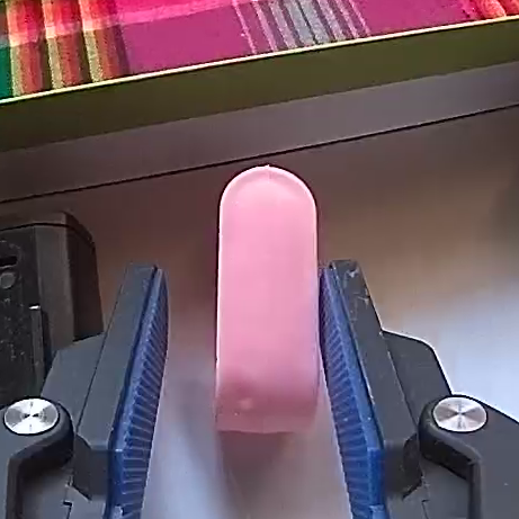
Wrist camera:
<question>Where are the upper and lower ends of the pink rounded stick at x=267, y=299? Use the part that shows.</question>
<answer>x=267, y=166 and x=267, y=432</answer>
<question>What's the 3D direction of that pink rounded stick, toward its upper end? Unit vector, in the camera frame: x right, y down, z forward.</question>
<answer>(0.00, -0.97, 0.25)</answer>
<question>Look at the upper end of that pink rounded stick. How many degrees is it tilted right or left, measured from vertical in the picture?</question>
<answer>0 degrees</answer>
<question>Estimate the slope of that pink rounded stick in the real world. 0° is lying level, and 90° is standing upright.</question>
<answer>9 degrees</answer>
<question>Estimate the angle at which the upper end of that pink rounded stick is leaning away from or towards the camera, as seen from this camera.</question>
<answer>Away from the camera by 11 degrees</answer>
